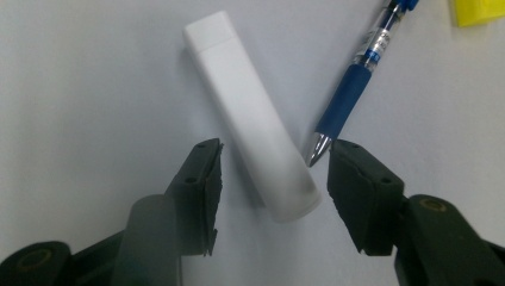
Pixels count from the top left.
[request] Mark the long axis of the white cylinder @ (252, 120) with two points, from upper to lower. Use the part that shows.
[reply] (205, 17) and (297, 218)
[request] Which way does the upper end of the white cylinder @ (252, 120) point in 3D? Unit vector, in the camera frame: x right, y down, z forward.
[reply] x=-0.42, y=-0.91, z=-0.04
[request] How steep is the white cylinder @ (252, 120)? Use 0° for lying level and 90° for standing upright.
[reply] 3°
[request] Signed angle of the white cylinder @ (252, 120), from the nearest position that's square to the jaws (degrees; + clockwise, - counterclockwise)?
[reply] -26
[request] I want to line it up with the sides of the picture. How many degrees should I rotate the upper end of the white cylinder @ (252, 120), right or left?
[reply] turn it 25° right
